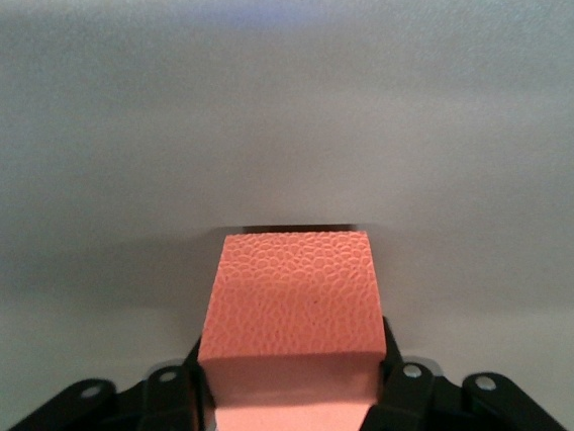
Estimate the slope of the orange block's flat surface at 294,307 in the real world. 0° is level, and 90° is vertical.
78°.

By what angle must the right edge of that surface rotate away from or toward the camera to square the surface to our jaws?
Turn it 2° toward the camera.

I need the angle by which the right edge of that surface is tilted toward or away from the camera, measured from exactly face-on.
2° toward.

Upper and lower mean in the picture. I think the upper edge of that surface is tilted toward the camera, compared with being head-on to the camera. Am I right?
No.

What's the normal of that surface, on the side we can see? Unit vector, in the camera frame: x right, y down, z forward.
(-0.04, -0.76, -0.65)

